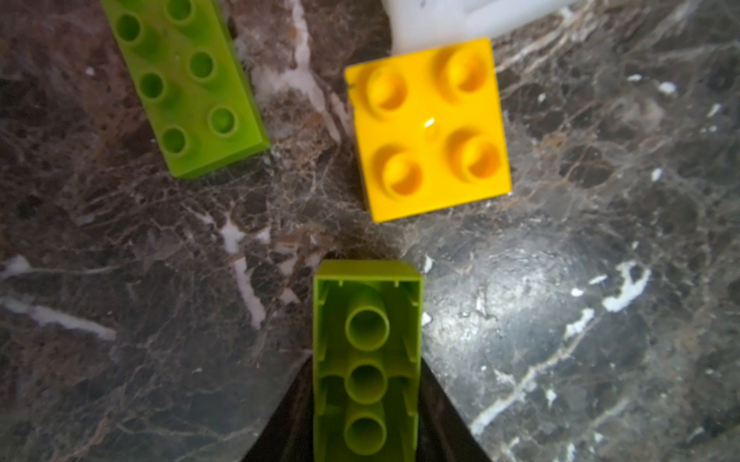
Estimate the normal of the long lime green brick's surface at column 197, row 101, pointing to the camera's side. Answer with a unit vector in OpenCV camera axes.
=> [0.05, 0.10, -0.99]
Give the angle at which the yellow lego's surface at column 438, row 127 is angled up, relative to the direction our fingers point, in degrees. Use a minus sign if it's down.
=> 20
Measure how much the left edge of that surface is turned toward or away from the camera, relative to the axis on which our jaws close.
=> 1 degree away.
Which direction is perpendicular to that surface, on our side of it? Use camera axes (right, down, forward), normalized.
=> [0.02, 0.15, -0.99]
